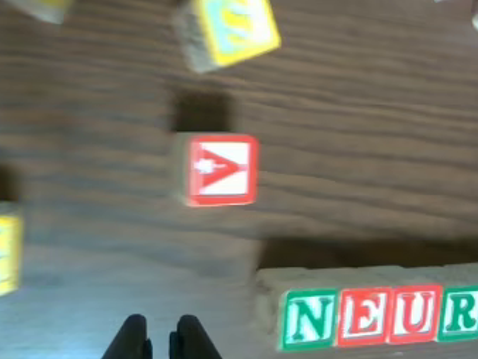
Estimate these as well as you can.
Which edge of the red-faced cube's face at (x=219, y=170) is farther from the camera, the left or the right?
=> the right edge
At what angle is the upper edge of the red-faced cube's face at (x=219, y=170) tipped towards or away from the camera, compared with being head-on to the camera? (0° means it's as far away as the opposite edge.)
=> towards the camera by 7 deg
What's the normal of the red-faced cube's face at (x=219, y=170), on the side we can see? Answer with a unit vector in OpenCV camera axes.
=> [0.41, 0.13, -0.90]
